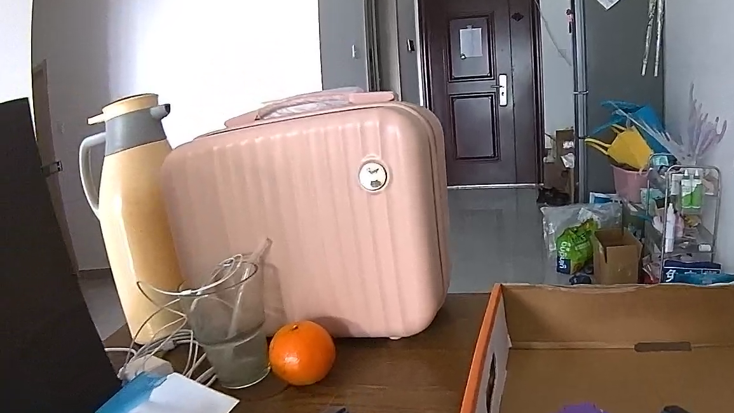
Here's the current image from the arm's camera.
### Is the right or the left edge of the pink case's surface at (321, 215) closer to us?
right

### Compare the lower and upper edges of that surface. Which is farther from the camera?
lower

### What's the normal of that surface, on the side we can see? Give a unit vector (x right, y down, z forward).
x=-0.27, y=0.25, z=-0.93

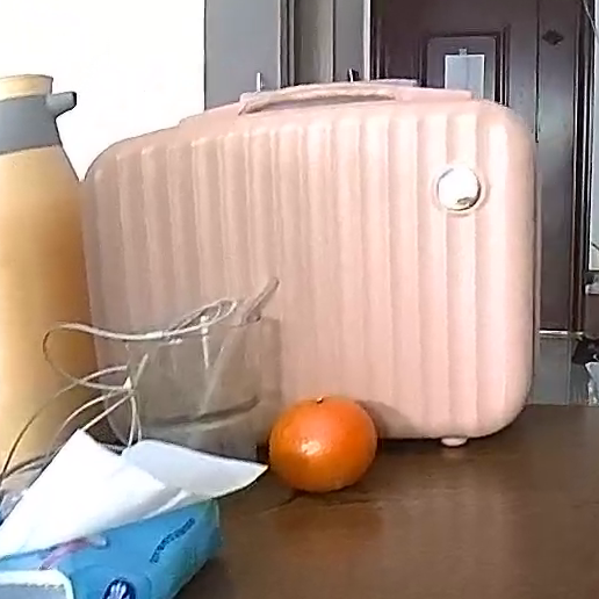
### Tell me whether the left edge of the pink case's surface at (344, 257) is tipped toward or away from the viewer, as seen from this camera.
away

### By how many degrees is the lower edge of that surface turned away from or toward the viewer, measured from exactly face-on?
7 degrees away

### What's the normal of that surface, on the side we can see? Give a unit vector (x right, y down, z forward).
x=-0.22, y=0.17, z=-0.96

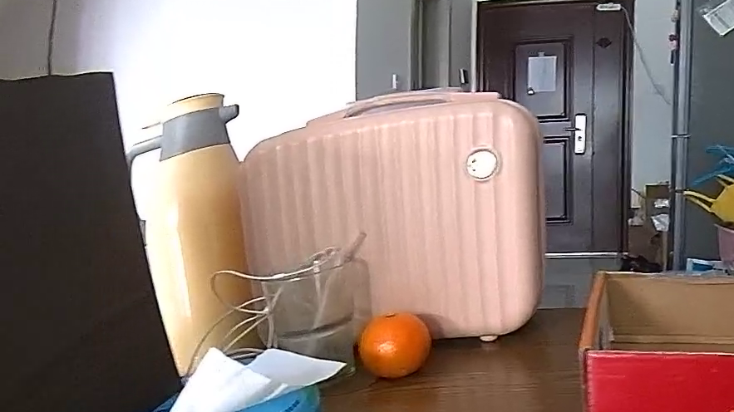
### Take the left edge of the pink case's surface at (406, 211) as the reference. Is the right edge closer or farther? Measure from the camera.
closer

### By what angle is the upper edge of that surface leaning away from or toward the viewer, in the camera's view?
8 degrees toward

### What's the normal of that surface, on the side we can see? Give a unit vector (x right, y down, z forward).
x=-0.32, y=0.13, z=-0.94

